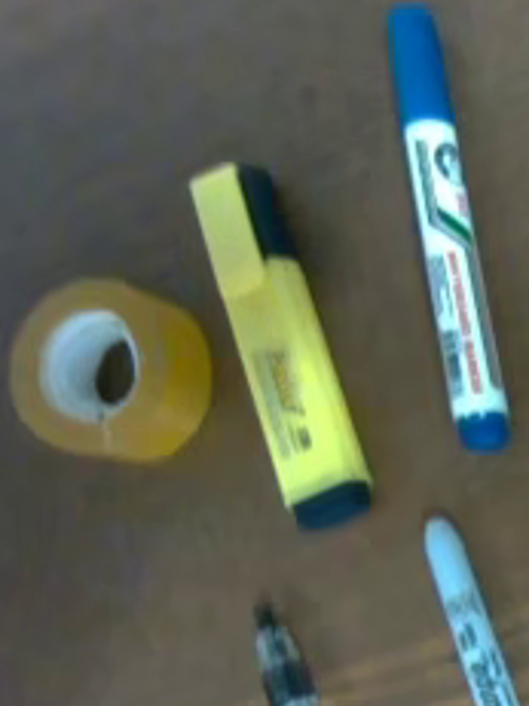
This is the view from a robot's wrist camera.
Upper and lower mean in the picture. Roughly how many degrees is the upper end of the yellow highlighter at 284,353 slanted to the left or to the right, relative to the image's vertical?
18° to the left
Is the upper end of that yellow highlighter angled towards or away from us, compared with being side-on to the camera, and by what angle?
23° away from us
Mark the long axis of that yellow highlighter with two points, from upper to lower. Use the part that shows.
221,166 and 341,523
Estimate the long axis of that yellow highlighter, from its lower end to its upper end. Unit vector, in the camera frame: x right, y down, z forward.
x=-0.23, y=-0.89, z=0.39
